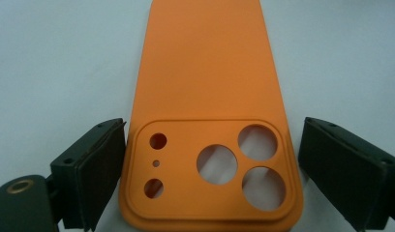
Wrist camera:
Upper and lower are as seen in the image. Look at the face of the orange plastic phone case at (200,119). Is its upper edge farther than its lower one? yep
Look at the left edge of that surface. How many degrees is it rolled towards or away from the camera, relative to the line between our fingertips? 2 deg away from the camera
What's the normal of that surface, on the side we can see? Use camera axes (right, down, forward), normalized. (-0.01, -0.48, -0.88)
